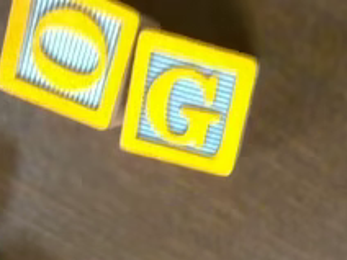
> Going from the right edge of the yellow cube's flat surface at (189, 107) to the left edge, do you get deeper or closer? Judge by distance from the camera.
deeper
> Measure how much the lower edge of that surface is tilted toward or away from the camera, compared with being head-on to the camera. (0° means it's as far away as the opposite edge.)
away from the camera by 3°
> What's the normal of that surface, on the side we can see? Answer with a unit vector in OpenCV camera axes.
(-0.18, 0.09, -0.98)
